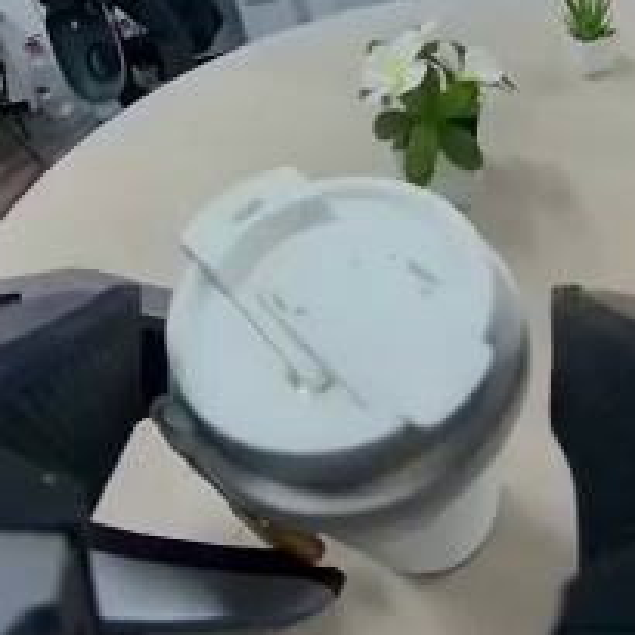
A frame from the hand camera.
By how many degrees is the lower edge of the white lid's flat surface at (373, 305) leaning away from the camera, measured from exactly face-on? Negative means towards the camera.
-34
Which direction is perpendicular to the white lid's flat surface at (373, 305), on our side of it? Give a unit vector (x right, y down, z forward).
x=-0.18, y=-0.54, z=-0.82
